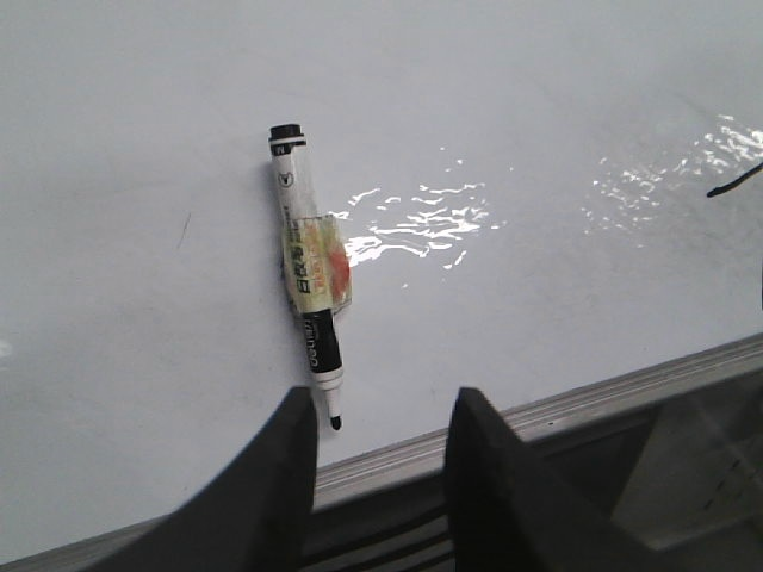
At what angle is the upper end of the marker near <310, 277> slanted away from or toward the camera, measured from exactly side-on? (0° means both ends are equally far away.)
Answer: 11 degrees toward the camera
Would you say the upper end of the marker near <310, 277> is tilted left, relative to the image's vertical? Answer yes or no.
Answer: yes
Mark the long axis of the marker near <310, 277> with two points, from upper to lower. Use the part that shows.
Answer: <284, 125> and <336, 429>
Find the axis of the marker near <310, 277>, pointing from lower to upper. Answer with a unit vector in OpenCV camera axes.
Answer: [-0.15, -0.96, -0.22]
